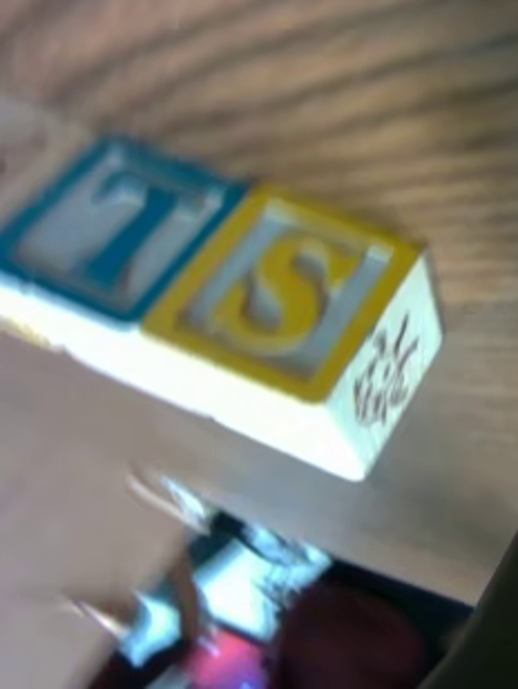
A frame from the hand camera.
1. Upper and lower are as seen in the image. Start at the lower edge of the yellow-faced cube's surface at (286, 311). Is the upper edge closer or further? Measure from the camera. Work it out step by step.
Normal (right, down, forward): (-0.27, -0.50, -0.83)
Result: Further.
